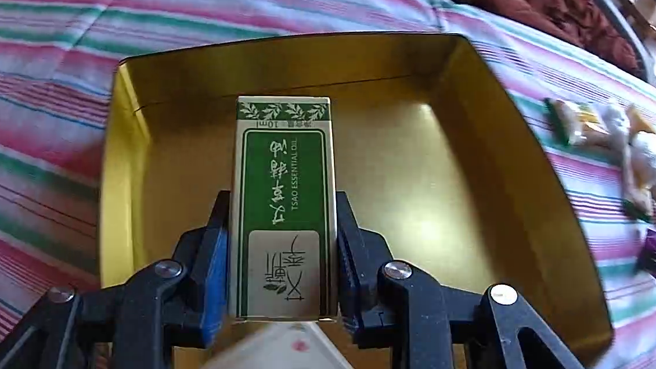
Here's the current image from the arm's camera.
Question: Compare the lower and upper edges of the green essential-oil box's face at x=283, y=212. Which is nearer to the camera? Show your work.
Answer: Normal (right, down, forward): x=0.12, y=-0.27, z=-0.96
Result: The lower edge.

